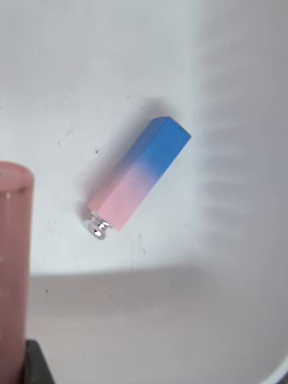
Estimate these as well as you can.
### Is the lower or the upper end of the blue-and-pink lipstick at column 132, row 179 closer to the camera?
Lower

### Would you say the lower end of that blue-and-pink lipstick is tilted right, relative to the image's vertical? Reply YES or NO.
NO

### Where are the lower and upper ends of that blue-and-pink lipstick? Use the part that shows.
column 91, row 231 and column 177, row 121

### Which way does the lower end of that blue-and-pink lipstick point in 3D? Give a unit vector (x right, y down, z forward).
[-0.60, 0.78, -0.17]

